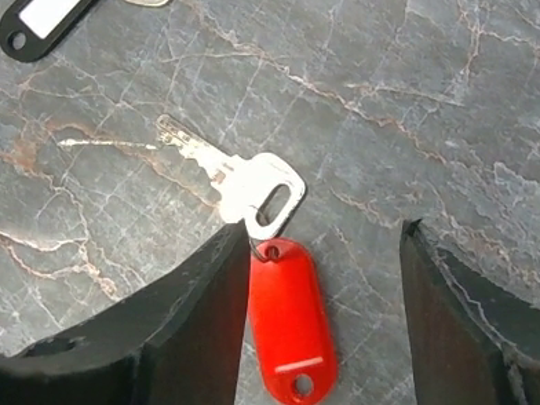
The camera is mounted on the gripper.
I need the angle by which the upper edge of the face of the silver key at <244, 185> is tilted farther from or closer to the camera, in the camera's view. 8 deg farther.
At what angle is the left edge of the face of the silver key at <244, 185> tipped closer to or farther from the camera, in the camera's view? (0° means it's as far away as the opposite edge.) 14 deg farther.
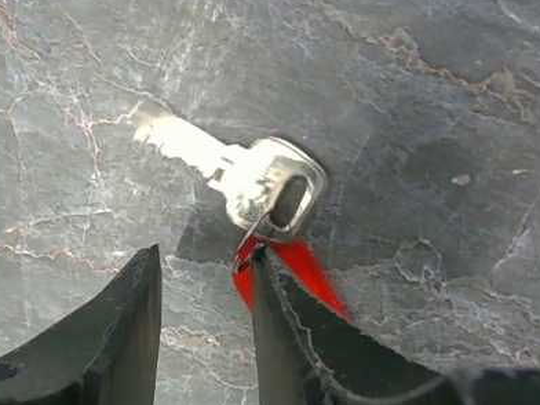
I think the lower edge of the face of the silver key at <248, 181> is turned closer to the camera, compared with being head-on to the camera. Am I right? No.
